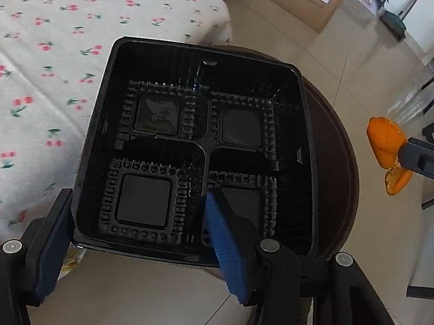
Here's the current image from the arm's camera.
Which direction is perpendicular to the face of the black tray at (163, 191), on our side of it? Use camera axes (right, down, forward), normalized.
[0.17, -0.34, -0.92]
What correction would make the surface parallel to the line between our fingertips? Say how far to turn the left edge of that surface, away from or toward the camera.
turn it 6 deg toward the camera
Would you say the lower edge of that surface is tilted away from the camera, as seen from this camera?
no
